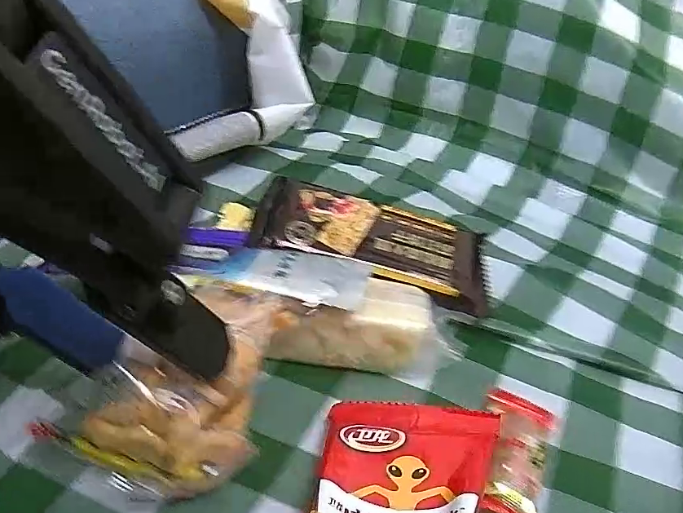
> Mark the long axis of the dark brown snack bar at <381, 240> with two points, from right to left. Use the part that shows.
<498, 287> and <262, 198>
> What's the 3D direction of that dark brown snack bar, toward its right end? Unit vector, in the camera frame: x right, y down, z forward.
x=0.94, y=0.35, z=0.02
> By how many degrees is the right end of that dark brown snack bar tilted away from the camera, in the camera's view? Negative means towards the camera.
4
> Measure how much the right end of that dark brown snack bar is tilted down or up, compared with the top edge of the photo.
Down by 21 degrees.
